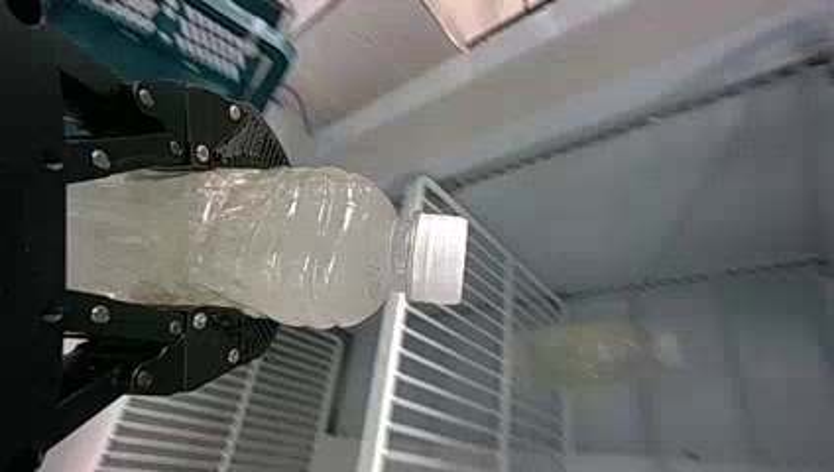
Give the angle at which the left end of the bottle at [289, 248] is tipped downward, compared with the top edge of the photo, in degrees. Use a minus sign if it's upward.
-5
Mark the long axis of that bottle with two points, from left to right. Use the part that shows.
[65, 228] and [464, 264]
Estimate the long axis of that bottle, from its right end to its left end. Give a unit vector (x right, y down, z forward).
[-0.97, -0.10, -0.22]
